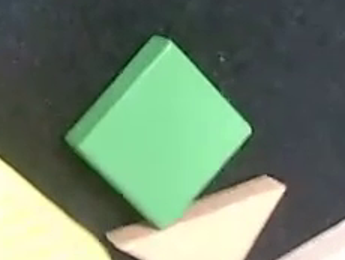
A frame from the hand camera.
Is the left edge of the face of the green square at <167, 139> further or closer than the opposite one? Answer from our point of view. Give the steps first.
Normal (right, down, forward): [0.53, 0.30, -0.79]
Result: Closer
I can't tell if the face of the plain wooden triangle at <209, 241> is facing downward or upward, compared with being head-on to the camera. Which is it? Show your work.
Normal (right, down, forward): [0.51, 0.26, -0.82]
Result: Downward
